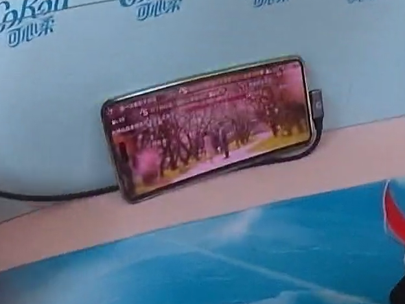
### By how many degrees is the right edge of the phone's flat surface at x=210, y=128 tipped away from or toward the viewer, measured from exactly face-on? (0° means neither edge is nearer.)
22 degrees away

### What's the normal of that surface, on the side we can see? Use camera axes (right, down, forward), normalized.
x=0.35, y=0.12, z=-0.93

